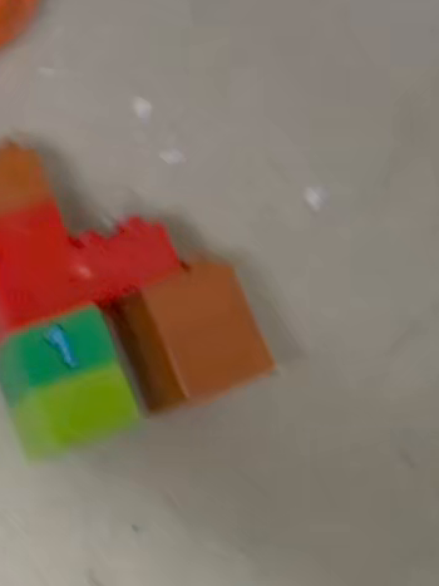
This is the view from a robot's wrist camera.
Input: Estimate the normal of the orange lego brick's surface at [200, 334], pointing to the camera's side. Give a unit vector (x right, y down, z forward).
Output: x=0.42, y=-0.28, z=-0.86
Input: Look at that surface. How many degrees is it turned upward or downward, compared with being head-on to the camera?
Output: up by 15 deg
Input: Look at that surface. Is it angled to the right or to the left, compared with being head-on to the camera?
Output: right
